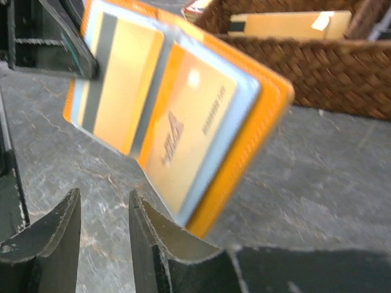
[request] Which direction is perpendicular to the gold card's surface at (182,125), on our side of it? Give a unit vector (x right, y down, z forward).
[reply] (-0.78, 0.02, -0.63)
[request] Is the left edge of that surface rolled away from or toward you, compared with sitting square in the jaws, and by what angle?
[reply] 68 degrees away
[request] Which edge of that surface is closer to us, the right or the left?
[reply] right
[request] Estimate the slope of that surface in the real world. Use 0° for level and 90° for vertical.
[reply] 54 degrees
